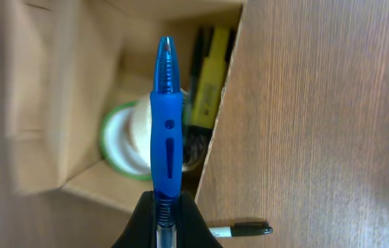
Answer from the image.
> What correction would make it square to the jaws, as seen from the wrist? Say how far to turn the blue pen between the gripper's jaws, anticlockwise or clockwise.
0 degrees
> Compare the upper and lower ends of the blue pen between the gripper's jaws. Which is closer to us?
upper
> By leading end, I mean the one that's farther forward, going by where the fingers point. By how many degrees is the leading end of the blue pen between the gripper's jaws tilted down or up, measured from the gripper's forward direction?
73 degrees up
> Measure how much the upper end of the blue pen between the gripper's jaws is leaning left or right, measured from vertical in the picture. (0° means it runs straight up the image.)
0 degrees
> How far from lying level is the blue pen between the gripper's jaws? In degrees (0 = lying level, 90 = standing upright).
4 degrees
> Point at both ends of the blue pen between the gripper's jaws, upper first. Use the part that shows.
(167,36) and (166,247)
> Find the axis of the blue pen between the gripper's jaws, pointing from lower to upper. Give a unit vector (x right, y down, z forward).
[0.02, -0.99, -0.15]
